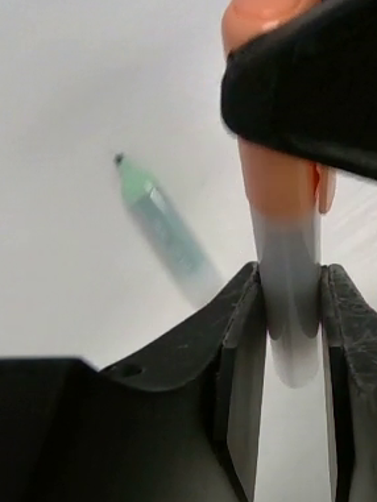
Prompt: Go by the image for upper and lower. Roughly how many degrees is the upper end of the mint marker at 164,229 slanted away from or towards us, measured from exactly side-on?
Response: 8° away

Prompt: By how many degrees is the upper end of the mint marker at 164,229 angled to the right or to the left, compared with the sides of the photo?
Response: 33° left

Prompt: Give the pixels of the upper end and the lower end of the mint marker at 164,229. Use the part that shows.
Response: 116,155 and 211,300

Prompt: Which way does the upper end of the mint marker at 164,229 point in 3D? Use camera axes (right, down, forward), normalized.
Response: (-0.54, -0.84, 0.07)

